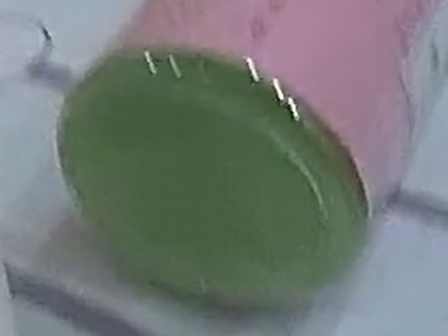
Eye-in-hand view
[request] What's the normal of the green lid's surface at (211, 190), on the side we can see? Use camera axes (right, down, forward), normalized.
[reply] [-0.36, 0.55, -0.75]
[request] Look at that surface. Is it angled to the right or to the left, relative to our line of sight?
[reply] left
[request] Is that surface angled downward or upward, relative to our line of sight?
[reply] down
